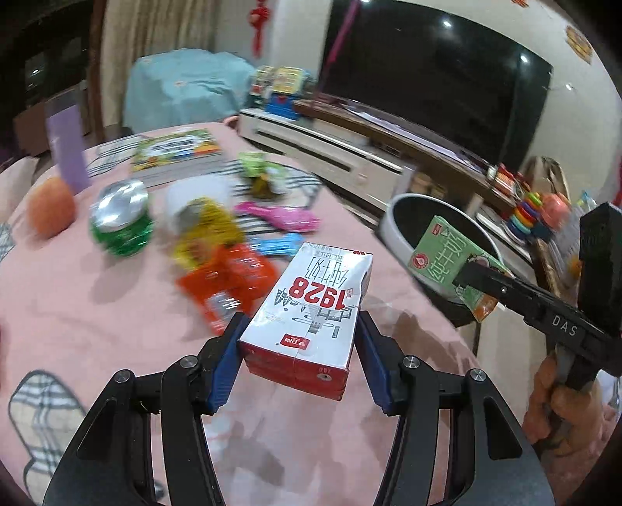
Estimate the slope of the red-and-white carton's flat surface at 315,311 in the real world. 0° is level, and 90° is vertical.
13°
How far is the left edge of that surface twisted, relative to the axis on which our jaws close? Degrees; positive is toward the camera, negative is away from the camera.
-2
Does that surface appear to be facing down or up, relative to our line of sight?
up
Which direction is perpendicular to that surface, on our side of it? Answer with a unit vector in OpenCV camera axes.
[0.01, -0.82, -0.57]
